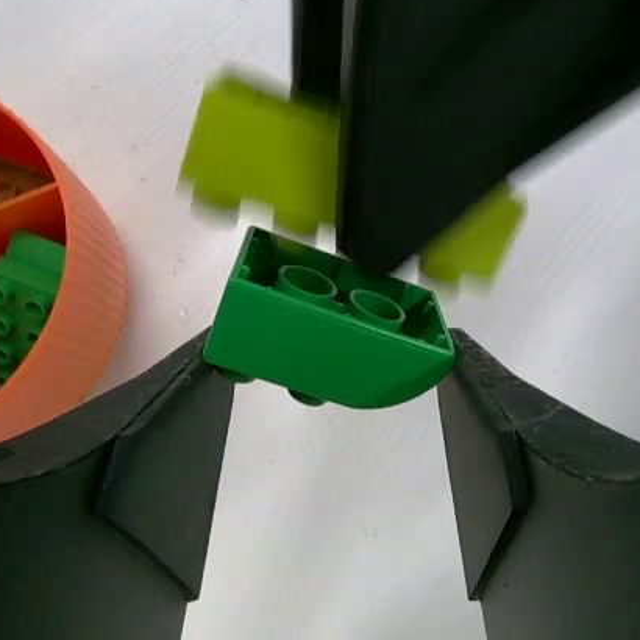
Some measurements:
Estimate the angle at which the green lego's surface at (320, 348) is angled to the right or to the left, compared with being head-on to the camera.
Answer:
to the left by 3 degrees
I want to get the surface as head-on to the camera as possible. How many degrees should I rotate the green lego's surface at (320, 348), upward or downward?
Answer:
turn it upward by 31 degrees
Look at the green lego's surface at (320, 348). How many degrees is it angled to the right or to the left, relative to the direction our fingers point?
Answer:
0 degrees
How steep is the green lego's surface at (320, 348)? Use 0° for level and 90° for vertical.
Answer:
38 degrees
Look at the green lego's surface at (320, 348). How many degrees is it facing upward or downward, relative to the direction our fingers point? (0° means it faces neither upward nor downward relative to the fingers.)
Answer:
upward by 27 degrees
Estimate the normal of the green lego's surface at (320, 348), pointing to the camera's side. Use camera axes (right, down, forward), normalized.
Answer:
x=-0.05, y=0.47, z=-0.88
